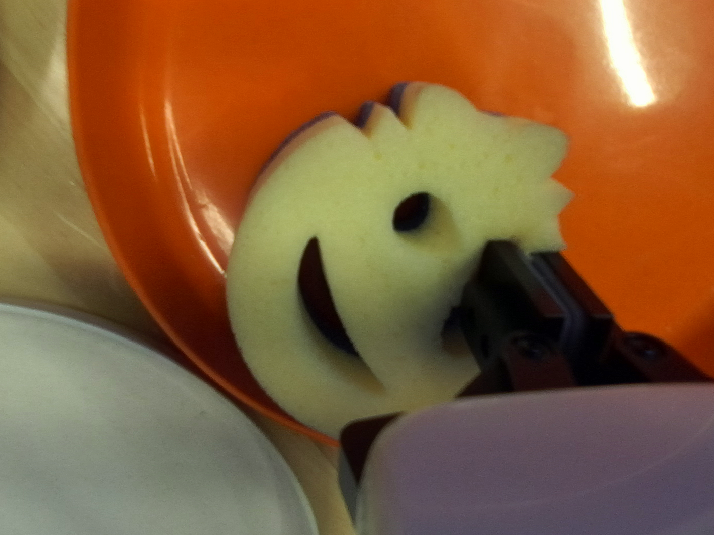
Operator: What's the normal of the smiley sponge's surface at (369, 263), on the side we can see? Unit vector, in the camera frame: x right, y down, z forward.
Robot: x=0.09, y=0.30, z=-0.95
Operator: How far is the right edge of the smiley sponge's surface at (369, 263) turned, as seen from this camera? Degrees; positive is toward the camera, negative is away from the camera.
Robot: -7
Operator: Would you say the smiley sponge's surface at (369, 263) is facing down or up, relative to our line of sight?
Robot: down
